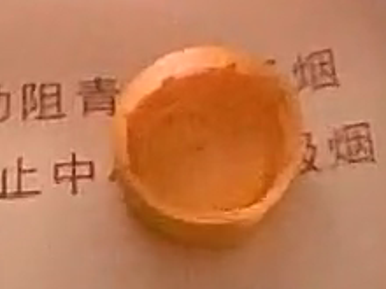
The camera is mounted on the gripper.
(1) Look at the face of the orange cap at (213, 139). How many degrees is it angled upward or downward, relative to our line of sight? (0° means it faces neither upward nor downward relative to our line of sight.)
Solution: Up by 16°
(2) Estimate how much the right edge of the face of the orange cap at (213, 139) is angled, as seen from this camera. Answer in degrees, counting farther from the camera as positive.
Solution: -1
